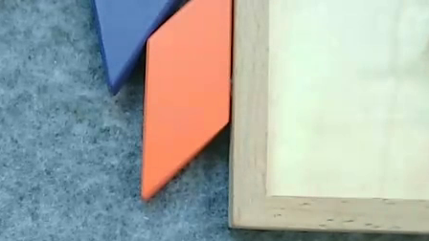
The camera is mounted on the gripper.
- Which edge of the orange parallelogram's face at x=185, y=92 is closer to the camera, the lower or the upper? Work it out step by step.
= Normal (right, down, forward): (0.13, -0.30, -0.95)
Result: Lower
